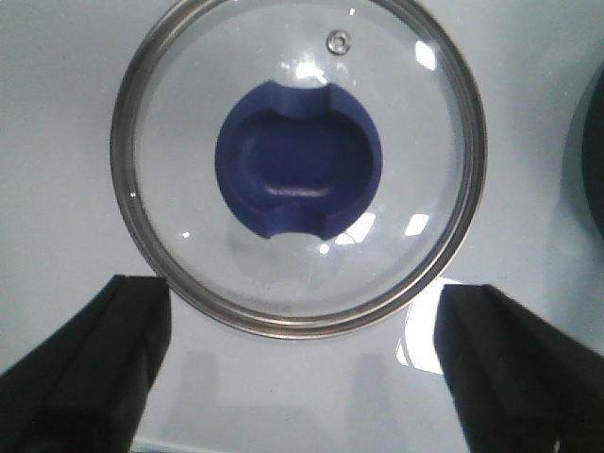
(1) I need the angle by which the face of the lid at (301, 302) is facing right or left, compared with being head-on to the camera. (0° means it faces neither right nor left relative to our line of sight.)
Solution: 1 degree left
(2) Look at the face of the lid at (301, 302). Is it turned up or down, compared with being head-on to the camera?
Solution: down
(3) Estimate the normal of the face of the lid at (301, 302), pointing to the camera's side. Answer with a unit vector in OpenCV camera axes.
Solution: x=-0.01, y=0.19, z=-0.98
